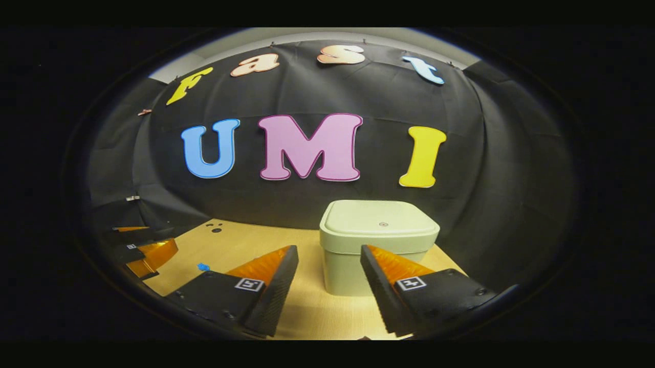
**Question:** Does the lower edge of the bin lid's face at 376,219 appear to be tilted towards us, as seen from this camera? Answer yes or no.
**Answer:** Yes.

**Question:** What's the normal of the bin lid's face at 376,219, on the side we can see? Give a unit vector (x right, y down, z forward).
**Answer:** [0.01, -0.99, -0.17]

